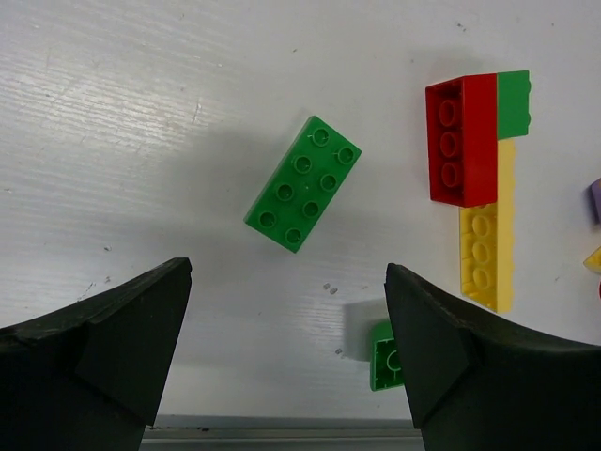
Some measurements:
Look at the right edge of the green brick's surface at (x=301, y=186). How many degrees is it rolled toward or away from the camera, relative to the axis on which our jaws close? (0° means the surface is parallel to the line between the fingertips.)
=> Away by 16 degrees.
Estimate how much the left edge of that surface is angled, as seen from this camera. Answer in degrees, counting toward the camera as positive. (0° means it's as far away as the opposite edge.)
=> 16
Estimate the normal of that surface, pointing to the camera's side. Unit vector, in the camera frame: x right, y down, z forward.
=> [0.26, 0.15, -0.95]
